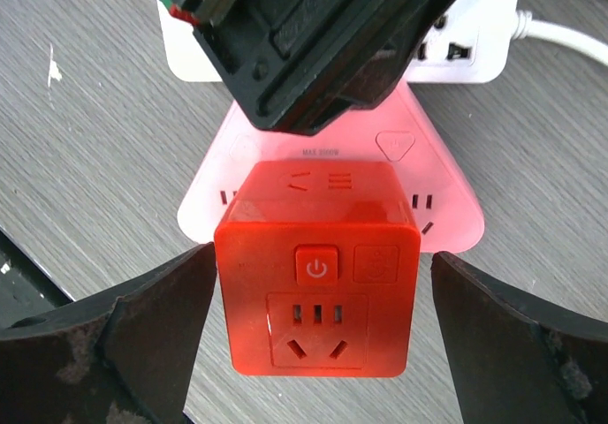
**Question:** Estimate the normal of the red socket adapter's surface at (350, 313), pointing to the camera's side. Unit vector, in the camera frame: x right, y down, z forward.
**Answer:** (-0.10, 0.34, -0.94)

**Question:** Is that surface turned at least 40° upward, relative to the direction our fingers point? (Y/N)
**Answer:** N

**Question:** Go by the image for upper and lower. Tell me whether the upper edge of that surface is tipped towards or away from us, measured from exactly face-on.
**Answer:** Towards

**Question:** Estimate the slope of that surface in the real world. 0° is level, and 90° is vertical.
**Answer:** 13°

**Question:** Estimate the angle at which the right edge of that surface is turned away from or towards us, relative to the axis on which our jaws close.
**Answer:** 2° towards

